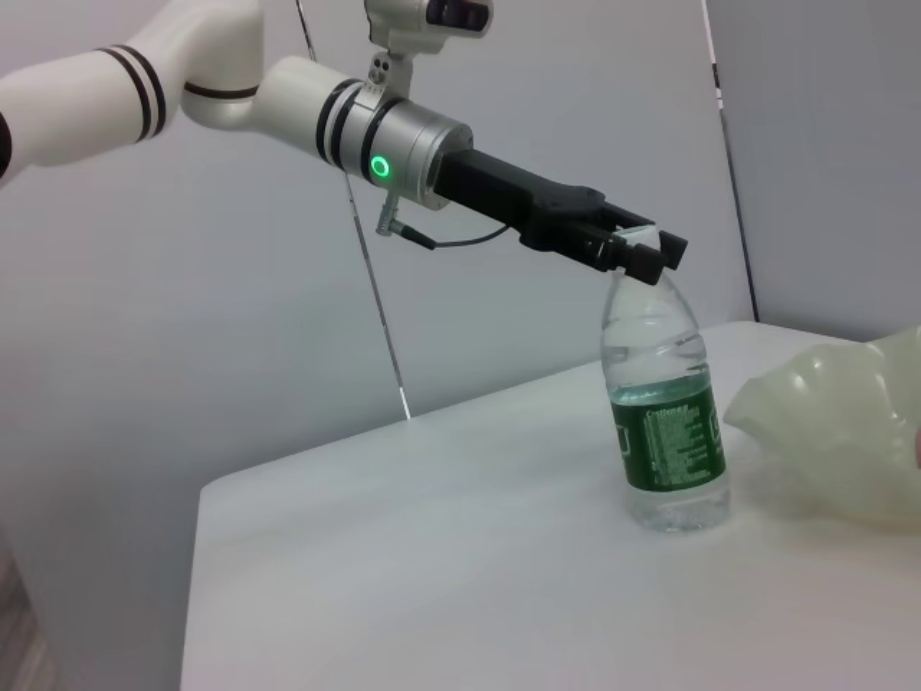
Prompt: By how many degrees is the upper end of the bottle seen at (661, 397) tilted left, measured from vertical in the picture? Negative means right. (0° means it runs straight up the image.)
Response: 11

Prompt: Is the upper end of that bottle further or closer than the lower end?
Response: closer

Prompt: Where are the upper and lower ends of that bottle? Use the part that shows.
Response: (636, 268) and (687, 531)

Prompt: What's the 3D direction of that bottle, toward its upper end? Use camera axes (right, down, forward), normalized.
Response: (-0.21, -0.98, -0.08)

